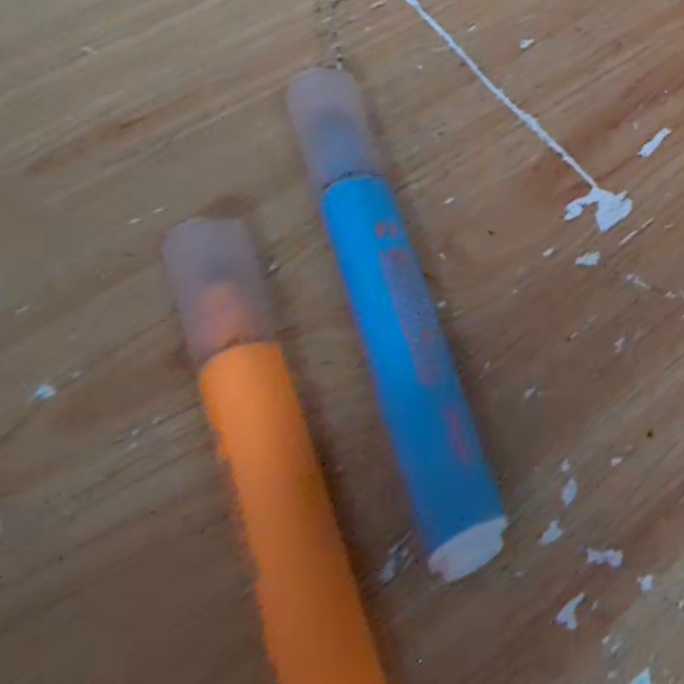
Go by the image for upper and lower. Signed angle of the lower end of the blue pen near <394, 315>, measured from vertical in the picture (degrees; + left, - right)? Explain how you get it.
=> Ends: lower <477, 569>; upper <313, 69>
Result: -18
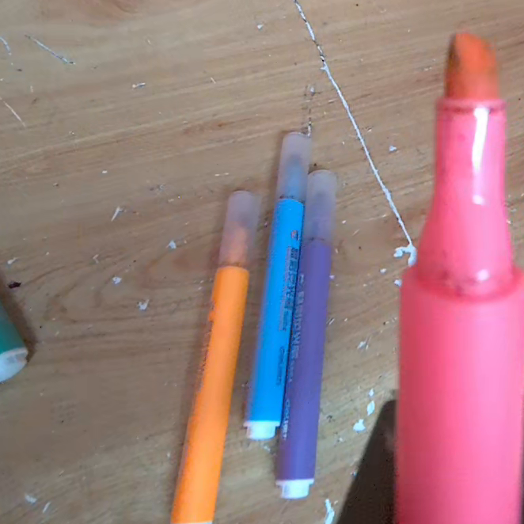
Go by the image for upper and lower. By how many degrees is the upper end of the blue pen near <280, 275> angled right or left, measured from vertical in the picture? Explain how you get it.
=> Ends: upper <296, 133>; lower <262, 439>
Result: 6 degrees right.
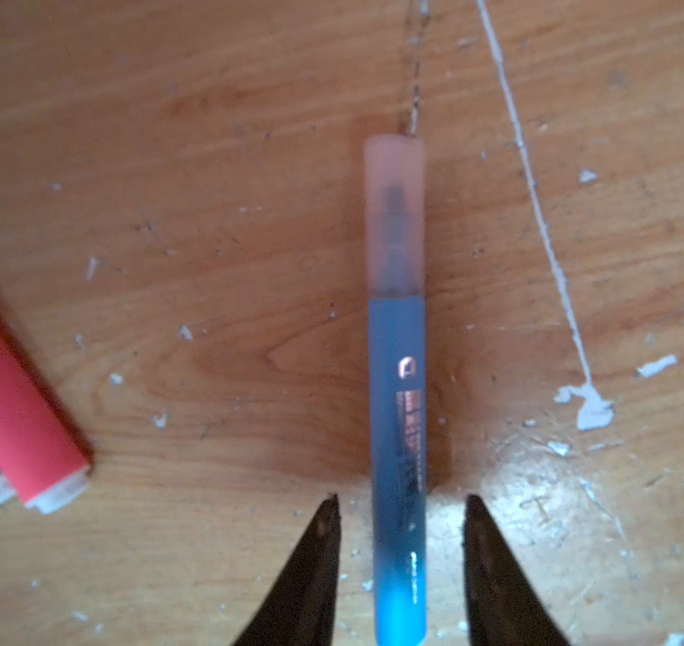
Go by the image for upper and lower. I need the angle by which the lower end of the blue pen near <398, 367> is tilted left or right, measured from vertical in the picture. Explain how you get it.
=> Ends: lower <402, 645>; upper <395, 135>
Result: 1 degree right.
